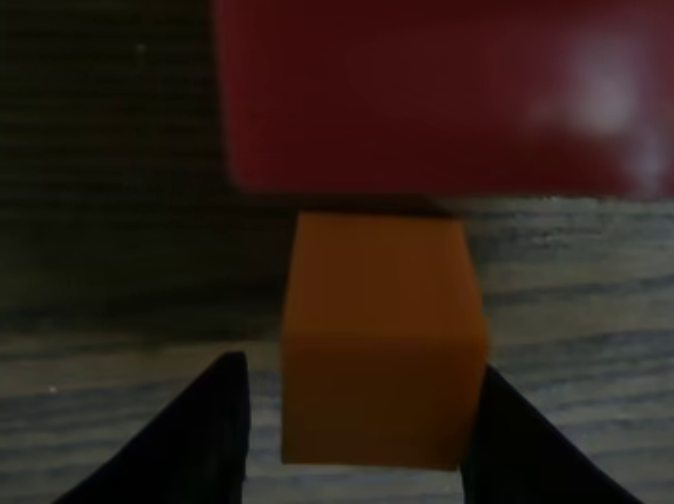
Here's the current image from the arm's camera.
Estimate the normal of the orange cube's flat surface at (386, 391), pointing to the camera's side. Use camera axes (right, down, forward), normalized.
x=-0.02, y=0.49, z=-0.87
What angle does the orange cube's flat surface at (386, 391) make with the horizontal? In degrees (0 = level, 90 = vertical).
6 degrees.
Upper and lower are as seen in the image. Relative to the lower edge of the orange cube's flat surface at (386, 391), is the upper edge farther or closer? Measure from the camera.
Closer.
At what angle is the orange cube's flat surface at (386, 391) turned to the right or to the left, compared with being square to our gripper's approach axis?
3 degrees right.
